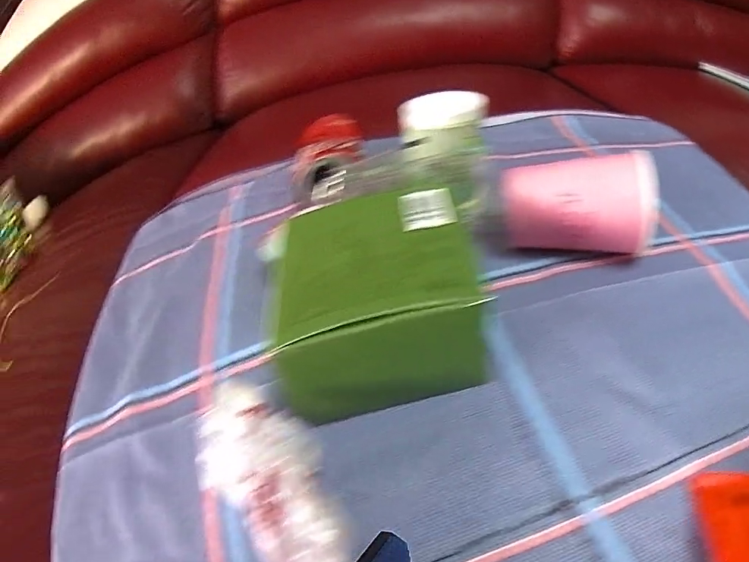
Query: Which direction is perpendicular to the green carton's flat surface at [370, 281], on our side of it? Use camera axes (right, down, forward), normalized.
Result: x=-0.22, y=-0.72, z=-0.65
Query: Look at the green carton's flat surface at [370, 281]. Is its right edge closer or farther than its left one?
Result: closer
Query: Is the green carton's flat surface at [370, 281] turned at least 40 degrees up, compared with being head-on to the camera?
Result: yes
